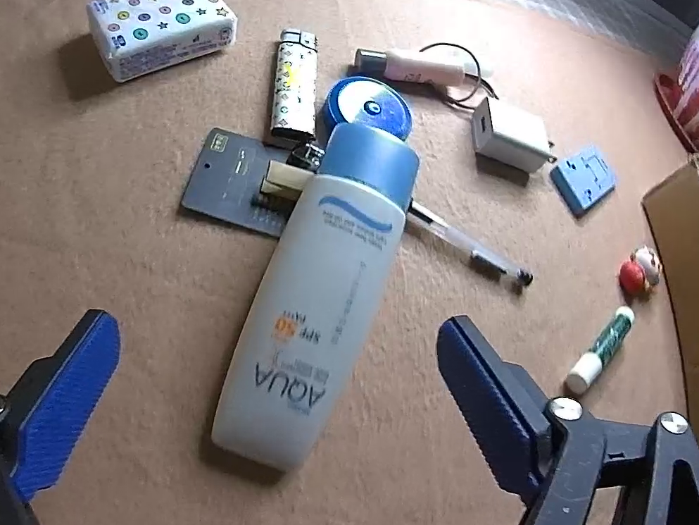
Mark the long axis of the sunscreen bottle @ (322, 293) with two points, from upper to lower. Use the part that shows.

(388, 121) and (246, 460)

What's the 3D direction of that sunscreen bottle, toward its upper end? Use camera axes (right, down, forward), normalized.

[0.35, -0.90, 0.25]

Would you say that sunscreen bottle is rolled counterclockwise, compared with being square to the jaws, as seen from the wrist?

No.

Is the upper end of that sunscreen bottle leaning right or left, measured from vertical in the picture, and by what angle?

Right by 23°.

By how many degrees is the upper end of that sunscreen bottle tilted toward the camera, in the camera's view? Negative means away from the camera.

-11

